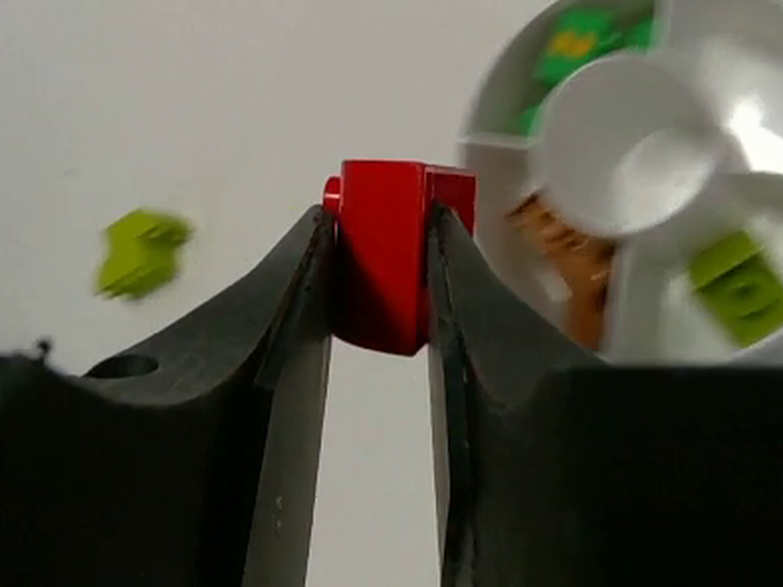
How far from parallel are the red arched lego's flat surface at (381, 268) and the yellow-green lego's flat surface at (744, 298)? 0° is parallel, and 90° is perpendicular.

12°.

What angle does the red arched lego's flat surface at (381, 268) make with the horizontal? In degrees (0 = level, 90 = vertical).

10°.

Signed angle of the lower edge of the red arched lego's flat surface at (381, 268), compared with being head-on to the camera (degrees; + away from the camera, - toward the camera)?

-6

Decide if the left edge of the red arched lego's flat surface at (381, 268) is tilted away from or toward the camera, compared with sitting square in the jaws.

Away.

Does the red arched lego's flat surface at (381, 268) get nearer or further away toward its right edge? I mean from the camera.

Nearer.

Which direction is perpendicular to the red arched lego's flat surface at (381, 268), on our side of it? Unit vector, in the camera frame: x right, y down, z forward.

x=-0.38, y=-0.07, z=-0.92

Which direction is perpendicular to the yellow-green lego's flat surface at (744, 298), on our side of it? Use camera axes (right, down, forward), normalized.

x=-0.31, y=-0.26, z=-0.91

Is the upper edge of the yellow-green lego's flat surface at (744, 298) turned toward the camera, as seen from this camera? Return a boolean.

False

